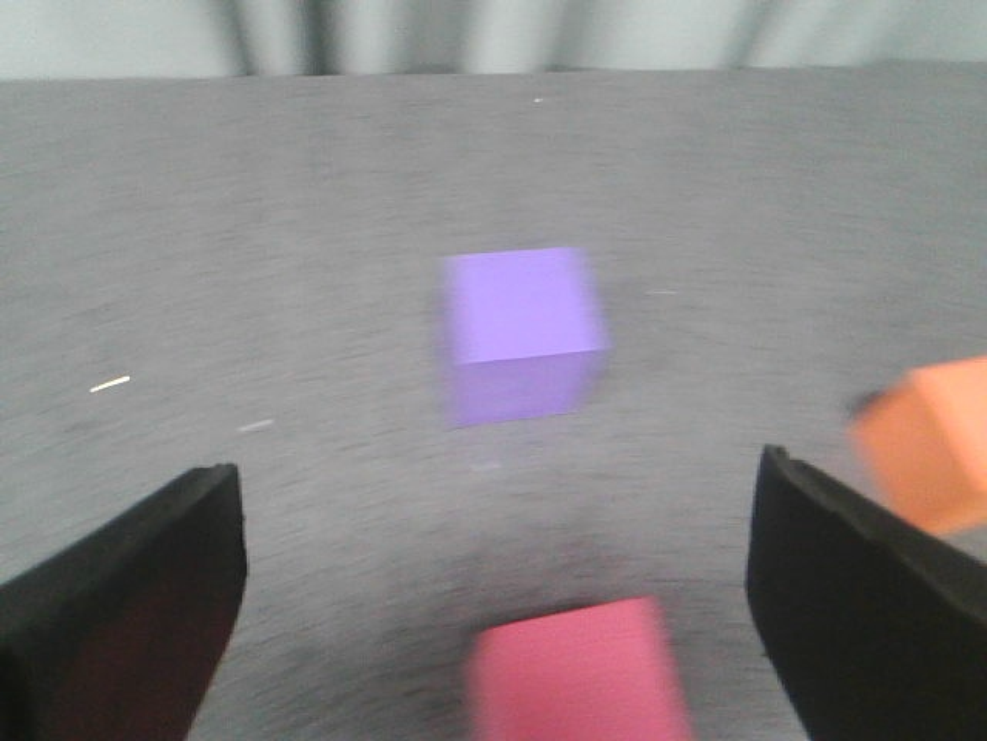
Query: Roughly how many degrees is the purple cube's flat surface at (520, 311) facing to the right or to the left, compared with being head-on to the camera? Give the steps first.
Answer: Normal (right, down, forward): x=0.08, y=-0.53, z=-0.85
Result: 8 degrees right
